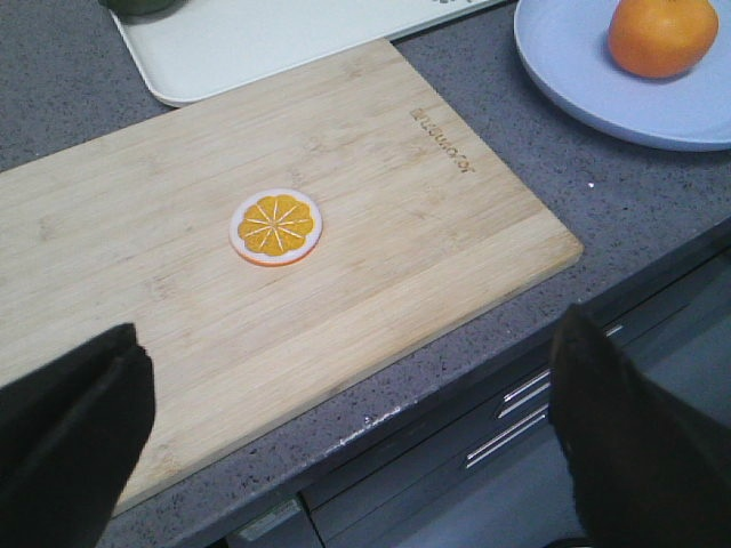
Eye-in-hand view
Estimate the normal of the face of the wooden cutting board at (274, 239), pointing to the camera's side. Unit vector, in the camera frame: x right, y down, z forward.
(0.01, -0.51, -0.86)

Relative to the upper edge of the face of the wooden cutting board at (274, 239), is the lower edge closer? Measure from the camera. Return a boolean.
True

